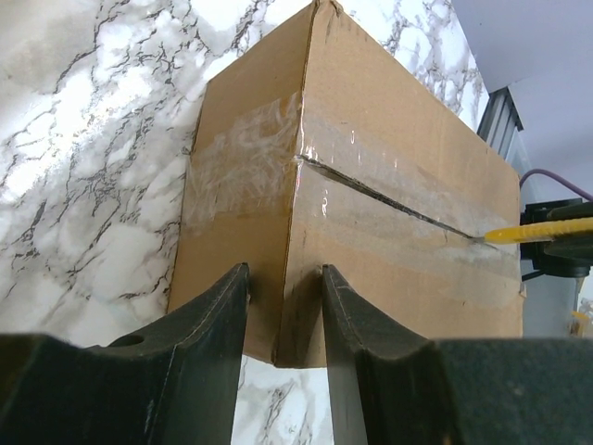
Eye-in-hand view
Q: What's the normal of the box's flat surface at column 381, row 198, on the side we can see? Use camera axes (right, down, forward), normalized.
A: x=0.67, y=-0.07, z=-0.74
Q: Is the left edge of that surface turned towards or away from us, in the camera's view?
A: Towards.
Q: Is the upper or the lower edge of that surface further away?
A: Upper.
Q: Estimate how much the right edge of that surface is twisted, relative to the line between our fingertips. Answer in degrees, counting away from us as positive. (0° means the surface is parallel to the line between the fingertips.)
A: 42
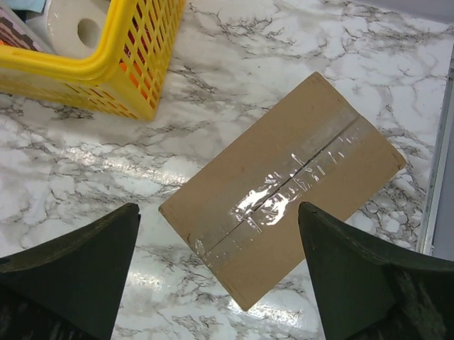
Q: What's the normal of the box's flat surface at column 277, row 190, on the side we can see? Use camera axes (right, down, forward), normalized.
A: x=-0.03, y=-0.15, z=-0.99
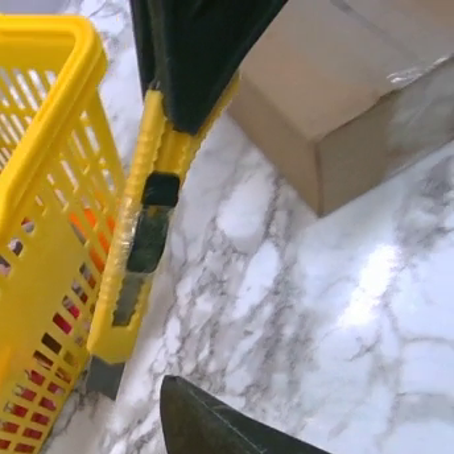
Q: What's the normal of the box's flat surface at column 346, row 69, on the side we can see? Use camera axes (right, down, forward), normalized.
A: x=-0.18, y=-0.49, z=-0.86
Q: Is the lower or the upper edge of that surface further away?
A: Upper.
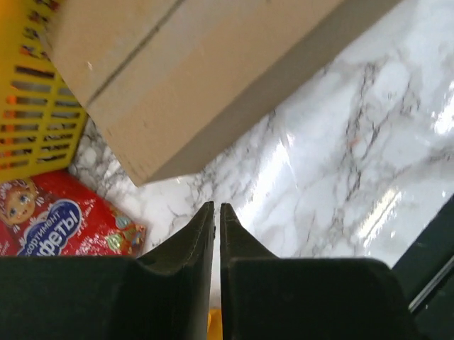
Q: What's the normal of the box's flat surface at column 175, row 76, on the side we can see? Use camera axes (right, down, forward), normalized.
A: x=-0.34, y=0.08, z=-0.93
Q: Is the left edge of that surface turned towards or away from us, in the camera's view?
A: Away.
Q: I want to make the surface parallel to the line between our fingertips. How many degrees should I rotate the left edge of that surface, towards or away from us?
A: Turn it towards us by 20°.
